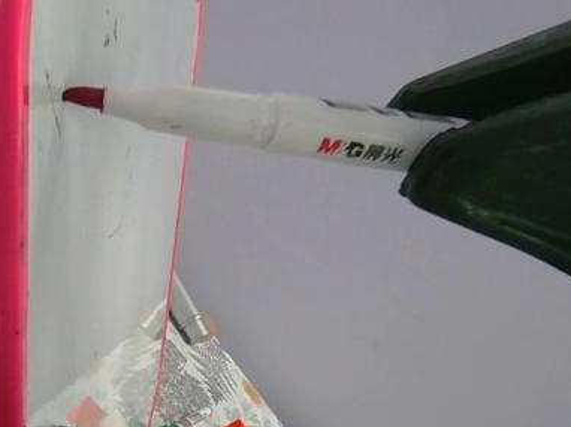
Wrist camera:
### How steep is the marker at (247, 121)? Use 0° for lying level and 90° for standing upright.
37 degrees.

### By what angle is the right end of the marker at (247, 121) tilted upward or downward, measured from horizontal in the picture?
8 degrees down.

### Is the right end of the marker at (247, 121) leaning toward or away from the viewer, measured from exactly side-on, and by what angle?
16 degrees away.

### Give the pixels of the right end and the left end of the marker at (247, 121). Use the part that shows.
(455, 151) and (63, 95)

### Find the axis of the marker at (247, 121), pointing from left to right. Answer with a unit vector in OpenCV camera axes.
[0.93, 0.17, 0.33]

